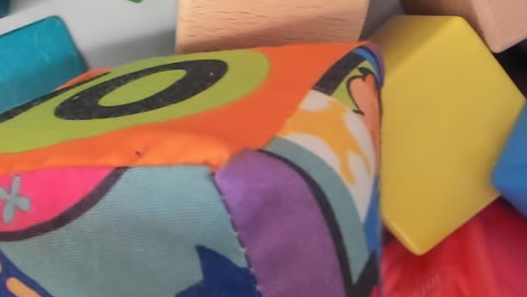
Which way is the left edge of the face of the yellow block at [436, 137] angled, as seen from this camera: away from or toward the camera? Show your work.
Normal (right, down, forward): x=0.09, y=0.22, z=-0.97
Result: Toward.
